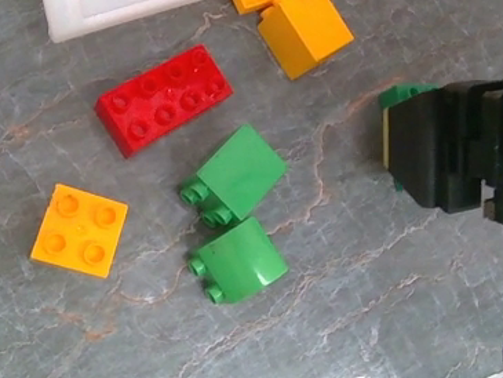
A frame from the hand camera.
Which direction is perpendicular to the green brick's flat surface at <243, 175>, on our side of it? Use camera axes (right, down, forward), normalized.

[0.38, -0.15, -0.91]

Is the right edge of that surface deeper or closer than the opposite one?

Deeper

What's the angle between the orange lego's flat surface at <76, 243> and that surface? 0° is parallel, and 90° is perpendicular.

2°

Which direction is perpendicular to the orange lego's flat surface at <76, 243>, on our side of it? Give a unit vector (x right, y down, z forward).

[0.41, -0.13, -0.90]

